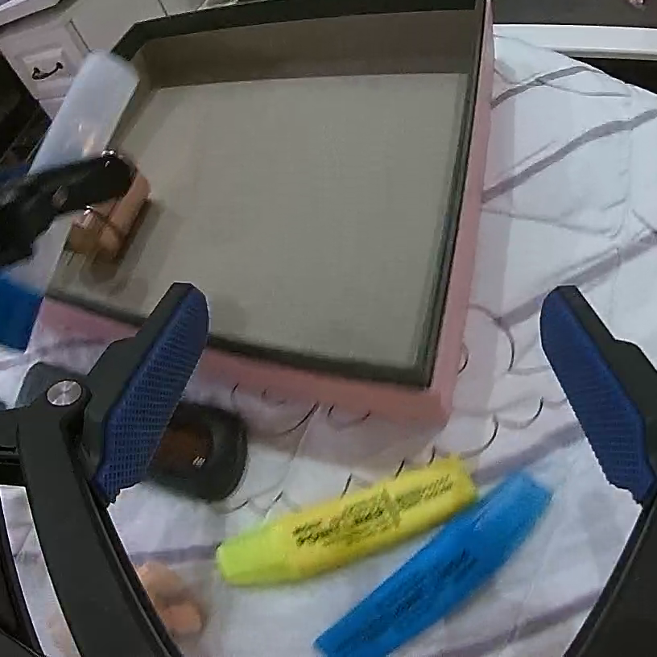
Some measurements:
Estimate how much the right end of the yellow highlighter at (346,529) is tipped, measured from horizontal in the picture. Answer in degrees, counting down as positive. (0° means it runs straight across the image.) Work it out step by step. Ends: right (469,476); left (218,567)
Result: -20
